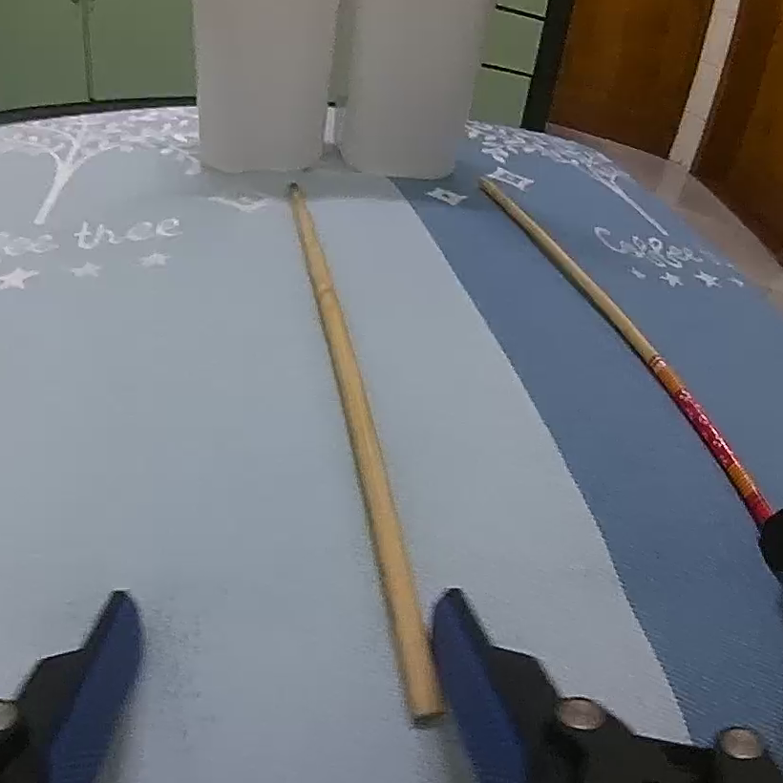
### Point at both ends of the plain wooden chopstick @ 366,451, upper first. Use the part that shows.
293,183 and 427,721

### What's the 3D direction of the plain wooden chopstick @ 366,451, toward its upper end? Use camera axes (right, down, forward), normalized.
x=-0.23, y=-0.70, z=0.68

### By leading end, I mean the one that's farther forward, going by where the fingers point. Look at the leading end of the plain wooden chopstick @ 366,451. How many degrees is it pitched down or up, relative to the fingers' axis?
Up by 35°

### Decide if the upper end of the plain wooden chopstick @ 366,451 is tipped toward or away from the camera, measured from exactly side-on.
Away

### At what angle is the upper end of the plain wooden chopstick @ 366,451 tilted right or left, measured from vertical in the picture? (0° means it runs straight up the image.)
Left by 14°

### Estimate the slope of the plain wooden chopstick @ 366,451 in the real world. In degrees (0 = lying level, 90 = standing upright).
0°

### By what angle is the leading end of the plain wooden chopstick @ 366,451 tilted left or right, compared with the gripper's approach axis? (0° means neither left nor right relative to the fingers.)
Left by 7°

